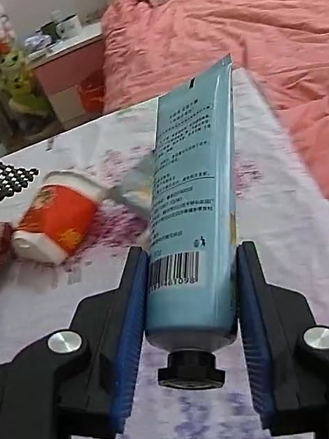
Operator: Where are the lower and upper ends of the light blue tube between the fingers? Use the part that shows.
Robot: <194, 388> and <192, 55>
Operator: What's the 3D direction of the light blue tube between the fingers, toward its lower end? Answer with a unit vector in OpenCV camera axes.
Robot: x=-0.04, y=0.83, z=-0.55
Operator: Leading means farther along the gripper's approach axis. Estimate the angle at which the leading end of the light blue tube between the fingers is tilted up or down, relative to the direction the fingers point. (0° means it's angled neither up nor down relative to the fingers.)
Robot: Up by 33°.
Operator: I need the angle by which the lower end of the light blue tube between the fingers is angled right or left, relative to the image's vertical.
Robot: 0°.
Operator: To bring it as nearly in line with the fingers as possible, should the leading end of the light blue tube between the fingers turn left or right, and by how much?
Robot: 0°.
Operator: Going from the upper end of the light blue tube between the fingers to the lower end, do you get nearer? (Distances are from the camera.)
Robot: Yes.
